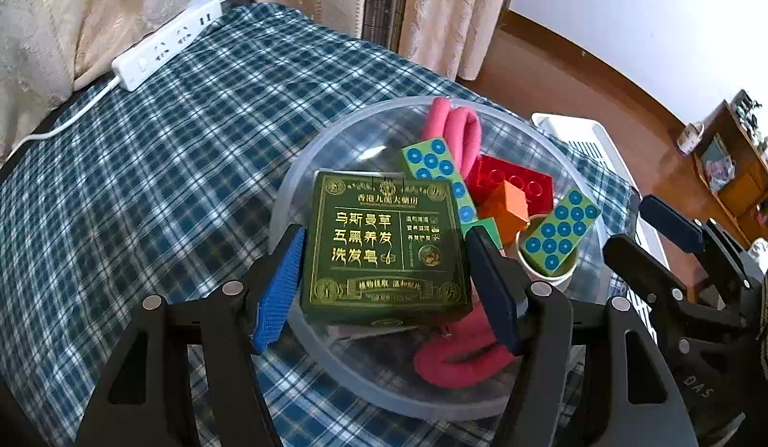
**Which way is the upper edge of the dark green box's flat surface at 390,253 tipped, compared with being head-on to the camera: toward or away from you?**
away from me

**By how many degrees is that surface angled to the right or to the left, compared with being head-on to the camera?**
to the right by 8 degrees

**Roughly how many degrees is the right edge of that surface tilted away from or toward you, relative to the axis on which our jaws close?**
away from me by 6 degrees

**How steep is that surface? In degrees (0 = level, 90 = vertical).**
2 degrees

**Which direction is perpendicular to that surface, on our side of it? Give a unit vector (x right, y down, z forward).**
[0.11, -0.46, -0.88]

